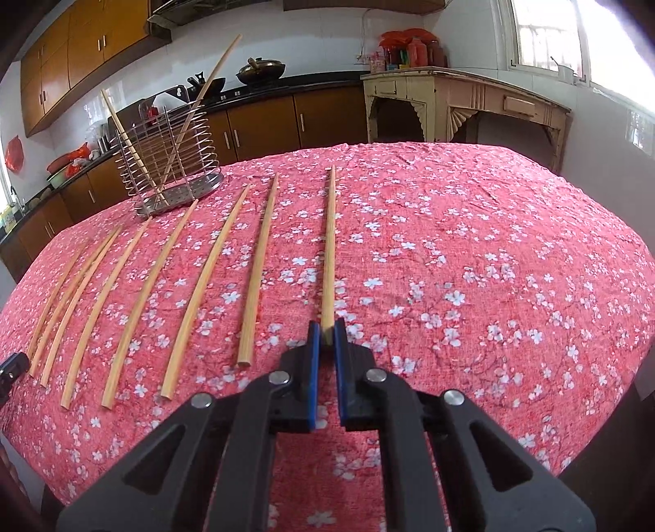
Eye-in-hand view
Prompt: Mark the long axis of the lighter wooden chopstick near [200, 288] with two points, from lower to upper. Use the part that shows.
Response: [166, 397] and [249, 184]

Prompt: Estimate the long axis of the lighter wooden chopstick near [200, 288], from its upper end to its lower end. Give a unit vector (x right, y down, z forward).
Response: (0.06, 0.65, -0.76)

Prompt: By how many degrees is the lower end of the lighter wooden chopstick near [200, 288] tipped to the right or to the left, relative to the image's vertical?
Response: Left by 21 degrees.

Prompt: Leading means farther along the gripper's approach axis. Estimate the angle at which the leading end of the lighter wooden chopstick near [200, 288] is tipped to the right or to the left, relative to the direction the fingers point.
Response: Left by 4 degrees.

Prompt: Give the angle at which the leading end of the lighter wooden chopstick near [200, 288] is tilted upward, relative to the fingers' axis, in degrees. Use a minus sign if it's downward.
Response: 26

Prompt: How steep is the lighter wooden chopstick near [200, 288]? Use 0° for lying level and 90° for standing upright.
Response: 0 degrees.

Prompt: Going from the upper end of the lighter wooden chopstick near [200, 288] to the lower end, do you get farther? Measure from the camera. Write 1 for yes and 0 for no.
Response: 0

